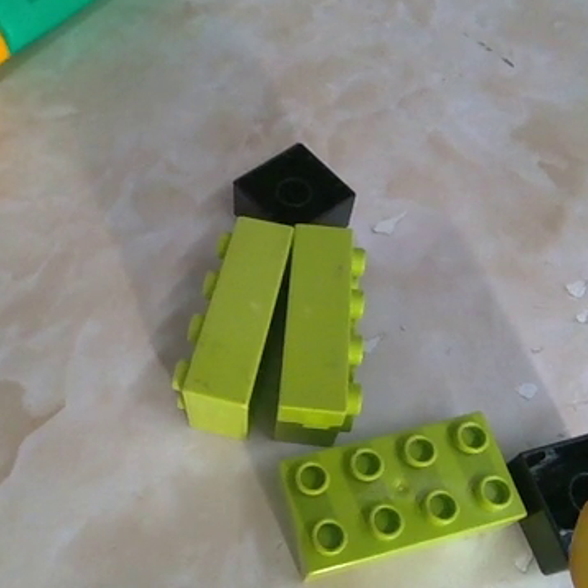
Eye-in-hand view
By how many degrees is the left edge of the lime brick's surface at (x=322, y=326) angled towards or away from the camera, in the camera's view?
towards by 8 degrees

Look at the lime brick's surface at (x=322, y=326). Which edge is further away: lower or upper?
upper

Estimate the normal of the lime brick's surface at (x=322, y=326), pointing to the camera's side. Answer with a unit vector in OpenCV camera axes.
[0.08, -0.50, -0.86]

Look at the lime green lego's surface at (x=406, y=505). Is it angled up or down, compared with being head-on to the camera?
up

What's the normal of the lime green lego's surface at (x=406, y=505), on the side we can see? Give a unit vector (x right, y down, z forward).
[0.07, -0.53, -0.85]

